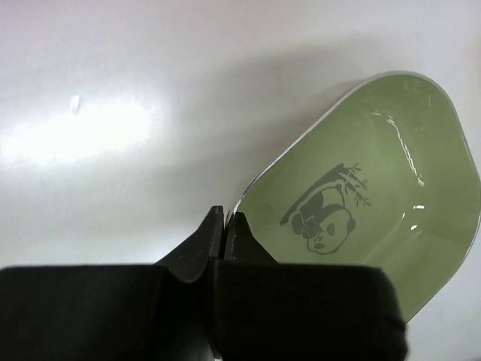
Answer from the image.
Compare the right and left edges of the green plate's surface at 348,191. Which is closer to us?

Left

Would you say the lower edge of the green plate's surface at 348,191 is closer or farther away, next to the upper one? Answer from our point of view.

Farther away

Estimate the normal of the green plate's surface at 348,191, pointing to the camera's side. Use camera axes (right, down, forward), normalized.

[0.19, 0.18, -0.96]

